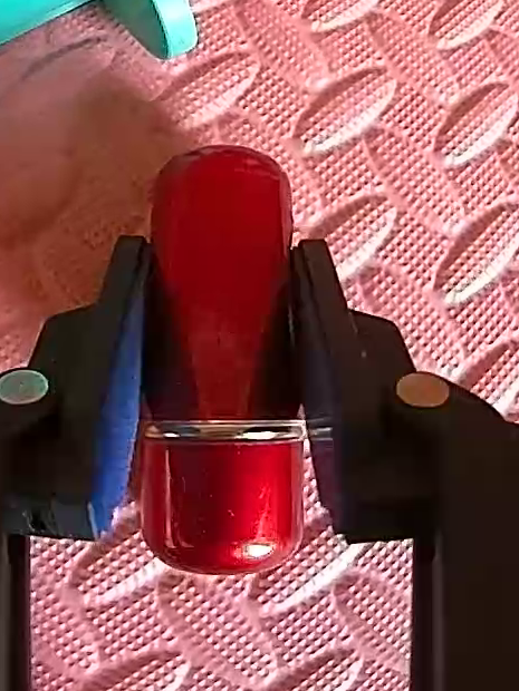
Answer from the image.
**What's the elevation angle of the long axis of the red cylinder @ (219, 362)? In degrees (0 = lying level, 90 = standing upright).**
1 deg

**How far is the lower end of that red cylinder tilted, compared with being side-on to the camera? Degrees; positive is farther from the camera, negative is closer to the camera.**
-6

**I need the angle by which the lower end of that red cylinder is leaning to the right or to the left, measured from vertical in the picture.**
1 deg left

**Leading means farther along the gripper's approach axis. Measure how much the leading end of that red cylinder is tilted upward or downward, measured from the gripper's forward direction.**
46 deg up

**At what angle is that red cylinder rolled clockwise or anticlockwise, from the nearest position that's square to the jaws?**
1 deg clockwise

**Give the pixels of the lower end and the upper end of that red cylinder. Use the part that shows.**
(216, 574) and (222, 147)

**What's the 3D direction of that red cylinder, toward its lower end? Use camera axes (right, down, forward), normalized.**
[0.00, 0.99, -0.11]

